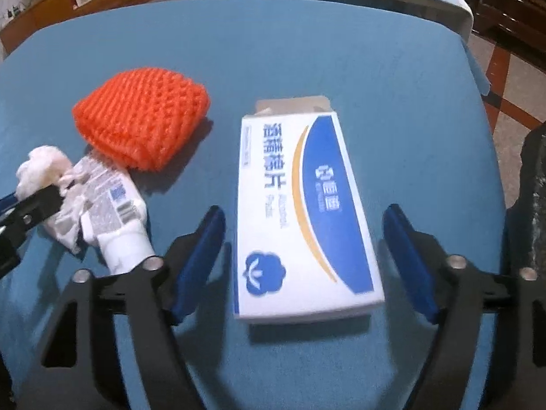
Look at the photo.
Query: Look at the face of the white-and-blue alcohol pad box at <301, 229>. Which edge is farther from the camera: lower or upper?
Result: The upper edge.
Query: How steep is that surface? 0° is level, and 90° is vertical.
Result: 4 degrees.
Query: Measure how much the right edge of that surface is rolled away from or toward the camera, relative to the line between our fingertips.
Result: 3 degrees toward the camera.
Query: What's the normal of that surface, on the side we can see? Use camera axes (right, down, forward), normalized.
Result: [-0.13, -0.52, -0.84]
